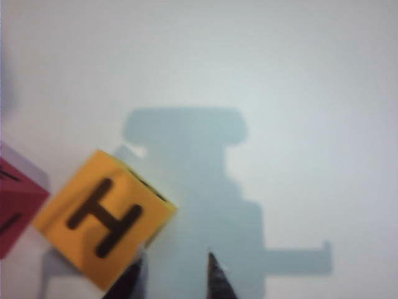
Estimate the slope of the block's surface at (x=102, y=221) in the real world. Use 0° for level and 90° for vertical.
1 degree.
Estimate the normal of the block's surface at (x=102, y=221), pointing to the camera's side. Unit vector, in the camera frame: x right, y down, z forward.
(-0.01, -0.18, -0.98)
